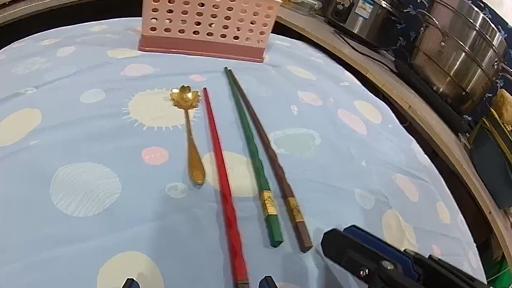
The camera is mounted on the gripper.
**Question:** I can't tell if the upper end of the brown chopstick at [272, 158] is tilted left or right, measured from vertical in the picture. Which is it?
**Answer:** left

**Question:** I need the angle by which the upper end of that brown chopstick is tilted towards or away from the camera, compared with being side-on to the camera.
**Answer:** away by 48 degrees

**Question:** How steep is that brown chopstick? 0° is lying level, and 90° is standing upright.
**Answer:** 1 degree

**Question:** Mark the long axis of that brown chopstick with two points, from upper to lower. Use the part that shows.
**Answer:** [228, 69] and [308, 251]

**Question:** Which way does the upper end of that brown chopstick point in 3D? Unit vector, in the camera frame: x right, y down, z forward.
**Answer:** [-0.27, -0.66, 0.70]

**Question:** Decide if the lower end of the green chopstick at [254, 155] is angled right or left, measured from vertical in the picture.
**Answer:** right

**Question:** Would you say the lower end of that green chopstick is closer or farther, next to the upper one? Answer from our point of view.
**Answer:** closer

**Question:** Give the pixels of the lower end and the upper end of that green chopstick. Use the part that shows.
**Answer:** [277, 246] and [225, 67]

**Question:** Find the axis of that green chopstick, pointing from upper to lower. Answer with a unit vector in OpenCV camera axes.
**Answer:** [0.20, 0.65, -0.73]

